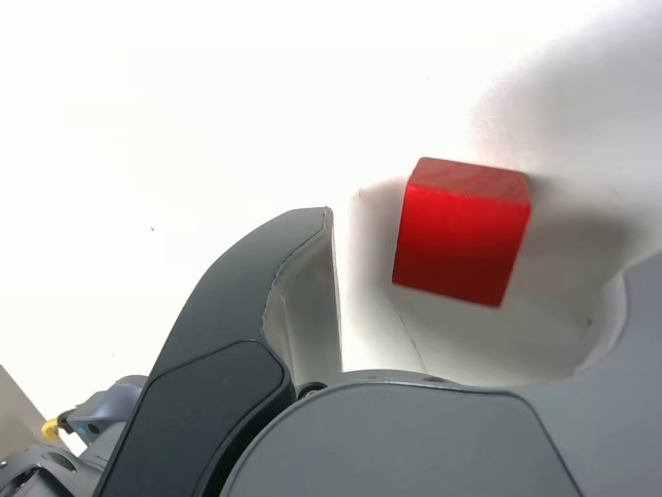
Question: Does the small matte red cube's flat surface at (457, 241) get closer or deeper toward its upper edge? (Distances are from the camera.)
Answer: Closer

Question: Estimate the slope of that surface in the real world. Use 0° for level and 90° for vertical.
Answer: 2°

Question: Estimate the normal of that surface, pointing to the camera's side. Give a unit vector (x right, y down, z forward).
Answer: (-0.33, 0.40, -0.85)

